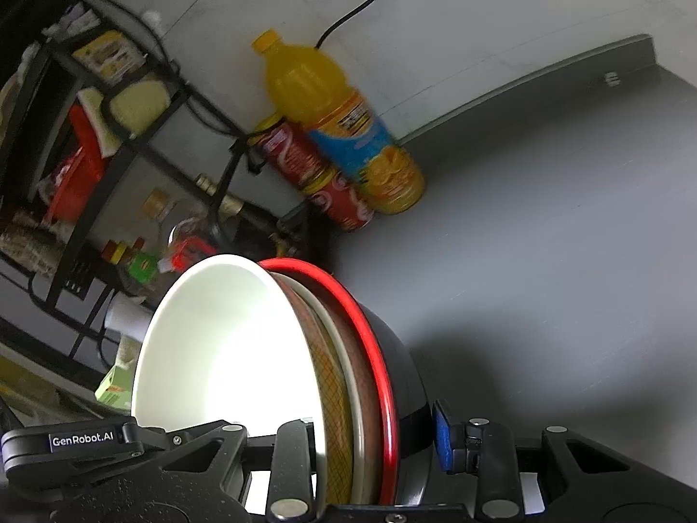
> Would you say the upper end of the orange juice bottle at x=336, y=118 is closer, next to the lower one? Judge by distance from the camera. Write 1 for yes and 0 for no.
1
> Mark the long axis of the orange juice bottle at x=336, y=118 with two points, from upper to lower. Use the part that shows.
x=261, y=34 and x=407, y=208
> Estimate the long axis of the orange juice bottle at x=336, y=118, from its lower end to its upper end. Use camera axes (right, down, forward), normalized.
[-0.61, -0.60, -0.52]
